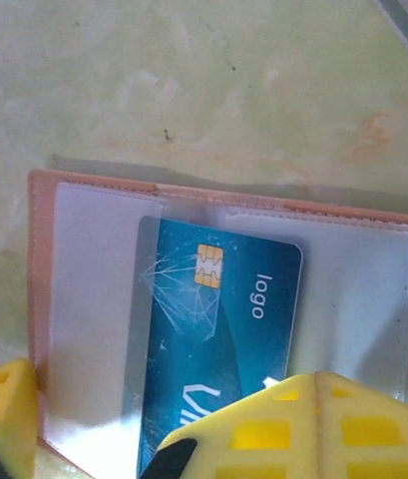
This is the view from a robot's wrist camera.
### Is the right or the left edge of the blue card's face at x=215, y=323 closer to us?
right

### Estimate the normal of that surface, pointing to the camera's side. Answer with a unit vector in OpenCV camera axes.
x=-0.58, y=0.02, z=-0.82

